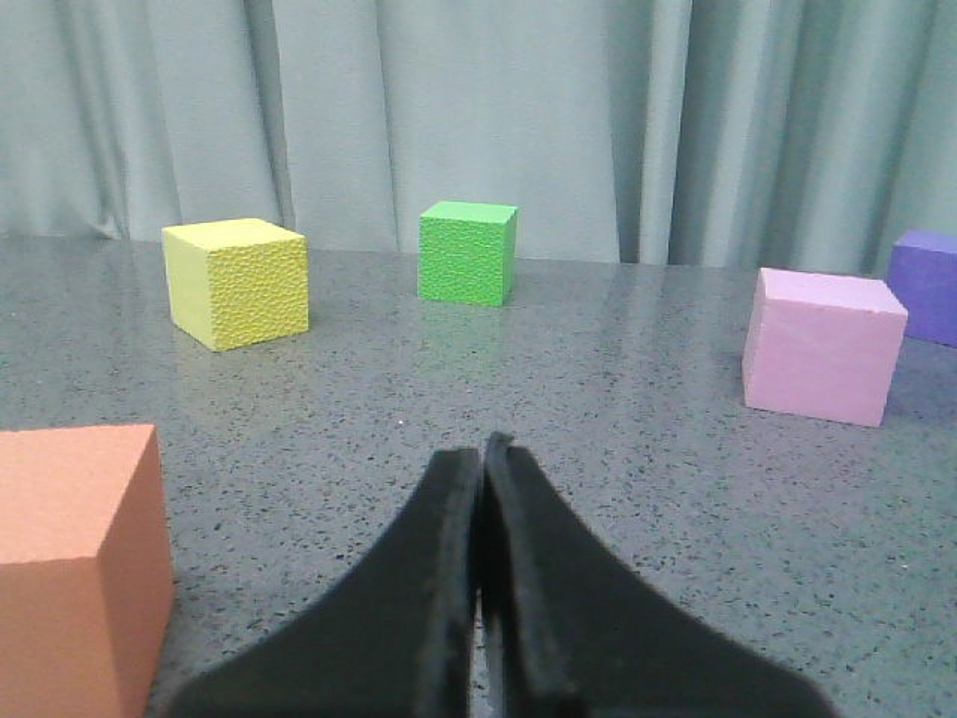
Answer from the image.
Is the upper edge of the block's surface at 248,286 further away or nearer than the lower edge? nearer
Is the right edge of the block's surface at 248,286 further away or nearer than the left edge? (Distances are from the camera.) further away
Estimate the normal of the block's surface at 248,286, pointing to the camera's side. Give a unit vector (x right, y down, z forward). [0.66, 0.34, -0.67]
